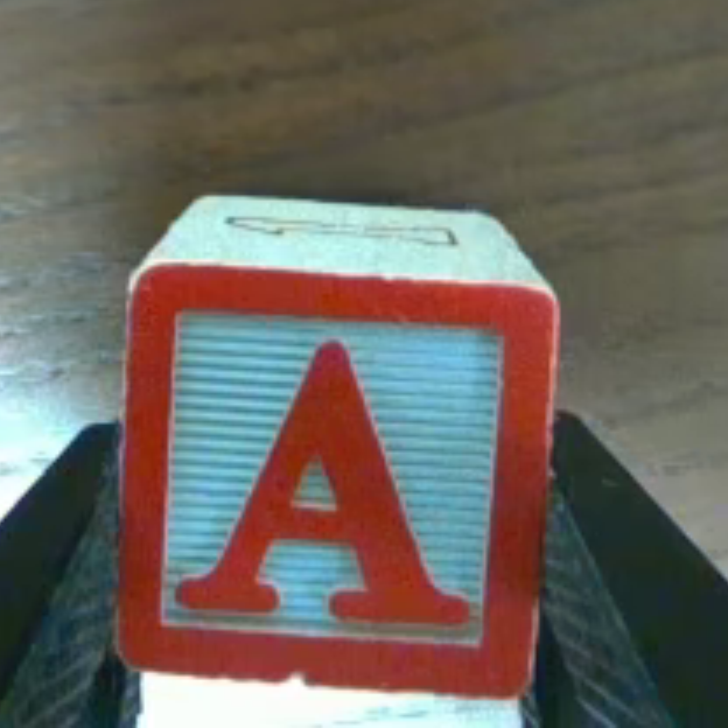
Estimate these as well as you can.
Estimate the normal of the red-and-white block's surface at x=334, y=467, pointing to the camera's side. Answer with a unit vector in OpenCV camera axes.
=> (0.04, 0.22, -0.97)
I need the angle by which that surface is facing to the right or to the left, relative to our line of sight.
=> 1° right
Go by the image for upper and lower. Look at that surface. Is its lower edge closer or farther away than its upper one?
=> farther away
